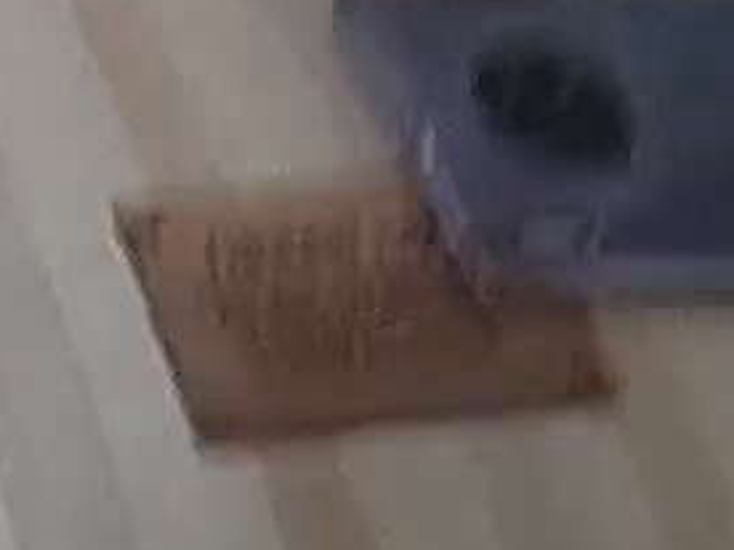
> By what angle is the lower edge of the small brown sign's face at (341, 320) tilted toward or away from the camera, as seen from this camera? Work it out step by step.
Normal (right, down, forward): [0.19, -0.62, -0.76]
Result: 37° toward the camera.
